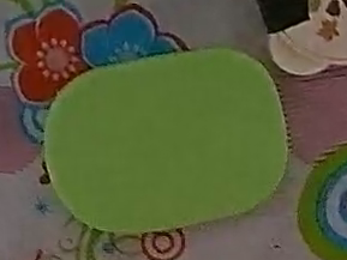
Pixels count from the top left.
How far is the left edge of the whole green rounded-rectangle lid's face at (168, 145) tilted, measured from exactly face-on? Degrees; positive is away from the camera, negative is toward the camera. -4
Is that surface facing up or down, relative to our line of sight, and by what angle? 8 degrees down
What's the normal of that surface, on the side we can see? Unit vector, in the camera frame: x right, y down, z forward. [0.08, 0.11, -0.99]
